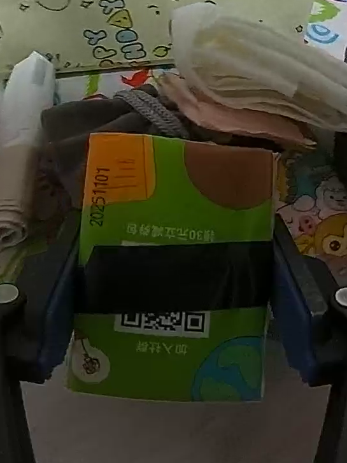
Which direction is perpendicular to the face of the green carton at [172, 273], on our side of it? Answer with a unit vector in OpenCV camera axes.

(0.09, -0.06, -0.99)

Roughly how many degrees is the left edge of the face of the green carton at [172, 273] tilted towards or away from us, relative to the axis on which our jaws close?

4° towards

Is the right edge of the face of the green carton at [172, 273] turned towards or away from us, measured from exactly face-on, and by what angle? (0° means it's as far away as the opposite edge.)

5° away

